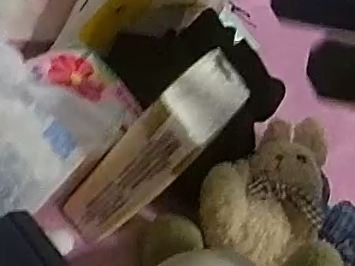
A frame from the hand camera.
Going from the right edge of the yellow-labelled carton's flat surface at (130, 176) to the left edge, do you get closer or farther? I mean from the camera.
Farther.

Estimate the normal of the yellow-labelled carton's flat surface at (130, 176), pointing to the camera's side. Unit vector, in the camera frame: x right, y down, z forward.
(-0.45, 0.44, -0.78)

